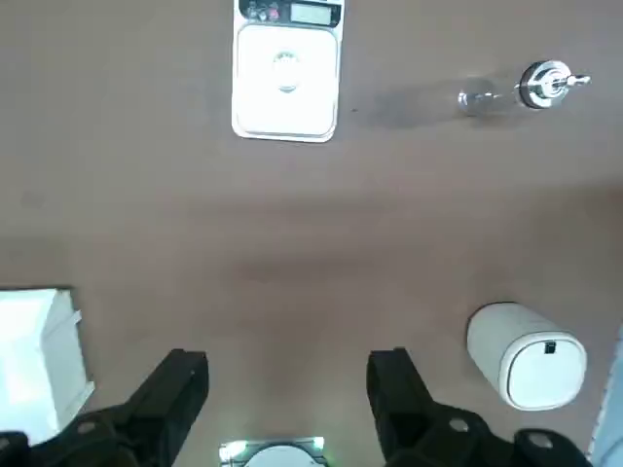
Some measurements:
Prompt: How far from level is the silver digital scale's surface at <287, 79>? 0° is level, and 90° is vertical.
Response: 3°

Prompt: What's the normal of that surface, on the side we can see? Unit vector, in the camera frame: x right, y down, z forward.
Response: (0.03, 0.26, -0.96)

